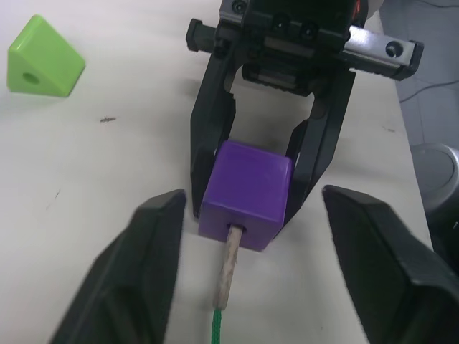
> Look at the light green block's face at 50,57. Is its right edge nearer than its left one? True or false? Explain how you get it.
Normal (right, down, forward): x=0.91, y=-0.13, z=-0.40
Result: false
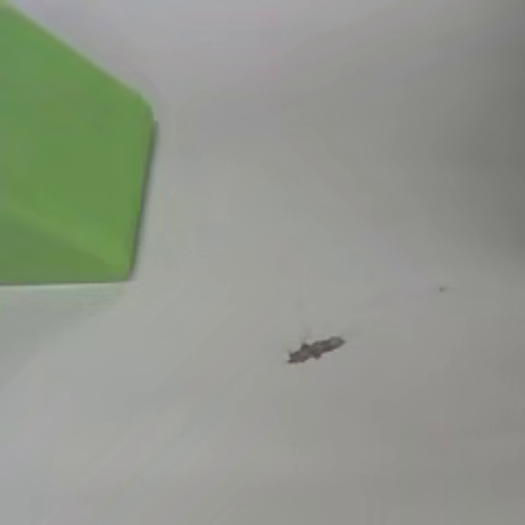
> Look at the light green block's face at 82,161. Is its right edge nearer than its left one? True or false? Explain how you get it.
Normal (right, down, forward): x=0.73, y=-0.26, z=-0.63
Result: false
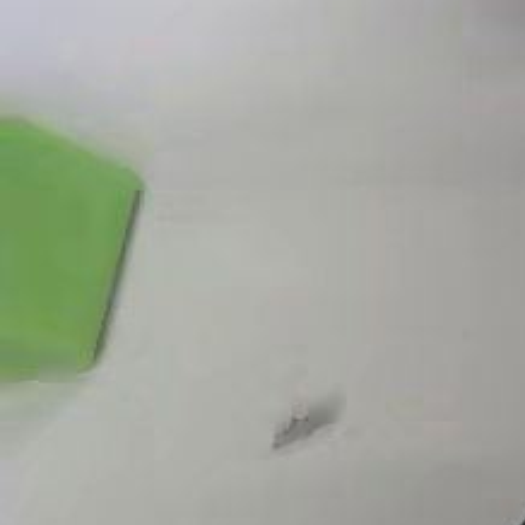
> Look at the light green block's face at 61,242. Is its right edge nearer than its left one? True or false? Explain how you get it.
Normal (right, down, forward): x=0.65, y=-0.39, z=-0.65
Result: false
